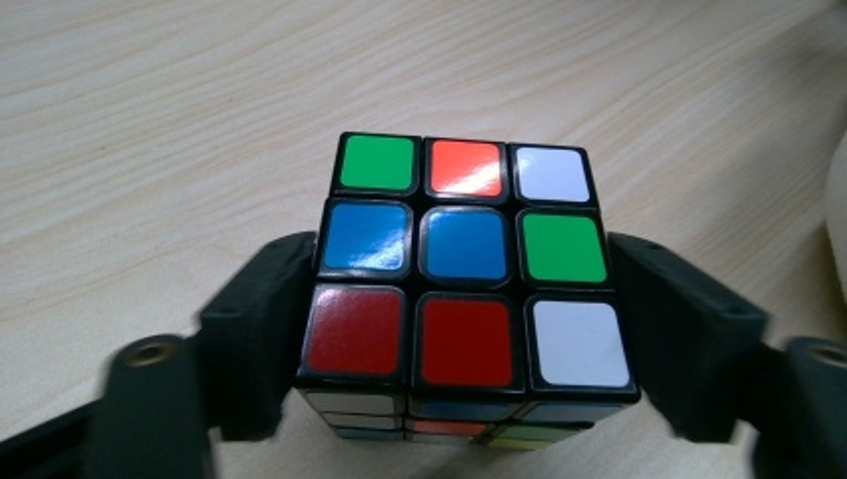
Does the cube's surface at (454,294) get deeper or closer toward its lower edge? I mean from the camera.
closer
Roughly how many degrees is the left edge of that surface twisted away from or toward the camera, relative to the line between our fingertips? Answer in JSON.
{"direction": "toward", "degrees": 2}
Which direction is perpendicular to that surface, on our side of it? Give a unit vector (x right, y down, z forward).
x=0.03, y=-0.50, z=-0.87
